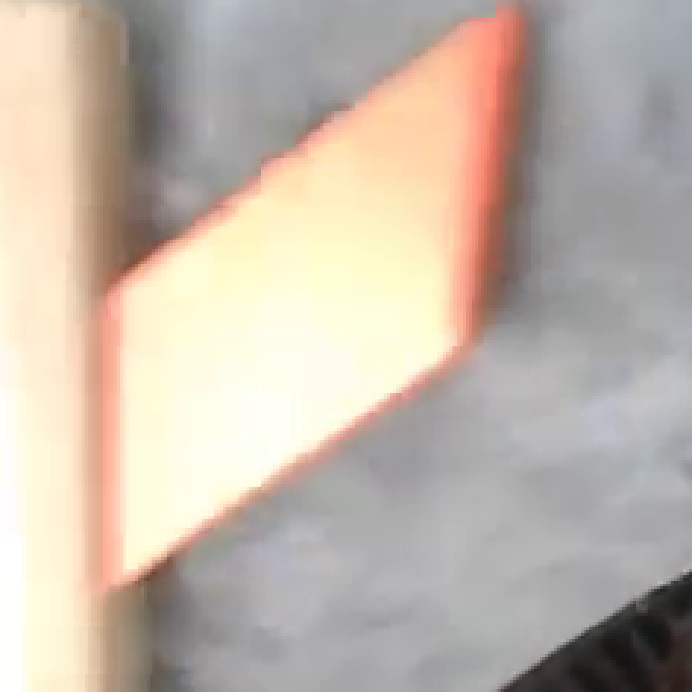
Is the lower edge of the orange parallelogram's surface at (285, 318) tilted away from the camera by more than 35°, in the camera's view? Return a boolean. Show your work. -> Normal (right, down, forward): (-0.37, 0.29, -0.89)
Result: false
